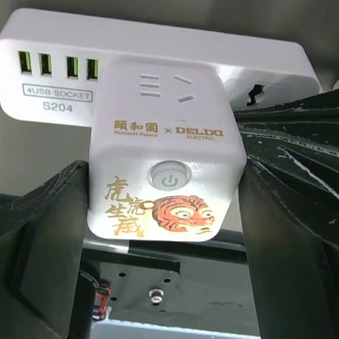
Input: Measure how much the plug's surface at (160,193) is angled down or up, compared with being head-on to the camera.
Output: 44 deg down
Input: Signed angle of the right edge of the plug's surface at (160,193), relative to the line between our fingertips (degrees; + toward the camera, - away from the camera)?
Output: -2
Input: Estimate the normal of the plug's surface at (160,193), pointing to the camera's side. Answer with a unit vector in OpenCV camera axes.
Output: (0.05, 0.65, -0.76)
